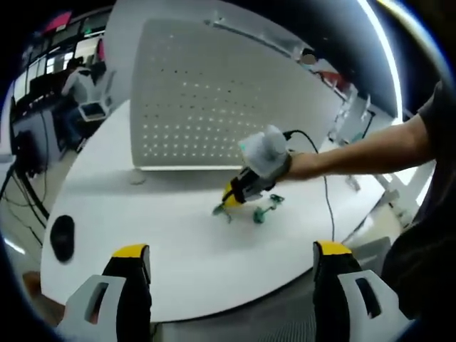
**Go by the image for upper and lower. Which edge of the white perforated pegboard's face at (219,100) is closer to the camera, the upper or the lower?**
Upper.

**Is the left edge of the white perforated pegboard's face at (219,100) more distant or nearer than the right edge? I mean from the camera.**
Nearer.

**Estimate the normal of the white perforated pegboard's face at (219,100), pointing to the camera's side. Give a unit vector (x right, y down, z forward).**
x=0.35, y=0.63, z=-0.69

